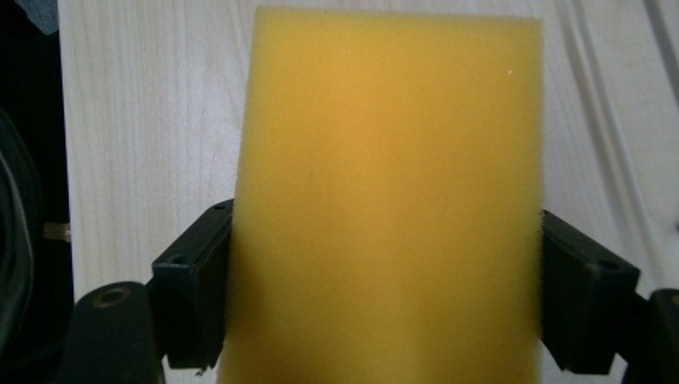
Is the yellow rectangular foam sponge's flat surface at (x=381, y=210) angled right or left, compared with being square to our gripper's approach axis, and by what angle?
Left by 2°
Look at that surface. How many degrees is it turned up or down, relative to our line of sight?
Up by 2°
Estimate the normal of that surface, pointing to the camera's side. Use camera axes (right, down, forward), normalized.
[-0.02, -0.09, -1.00]
